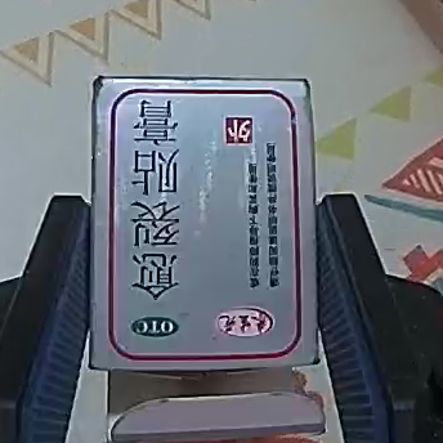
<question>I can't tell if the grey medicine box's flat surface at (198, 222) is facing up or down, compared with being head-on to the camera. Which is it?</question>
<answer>up</answer>
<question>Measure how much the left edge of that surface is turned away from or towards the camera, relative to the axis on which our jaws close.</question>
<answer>8° towards</answer>
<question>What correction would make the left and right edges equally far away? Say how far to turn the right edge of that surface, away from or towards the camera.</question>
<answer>turn it 8° towards the camera</answer>
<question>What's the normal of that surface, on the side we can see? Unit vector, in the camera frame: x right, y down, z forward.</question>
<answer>[0.17, -0.24, -0.96]</answer>
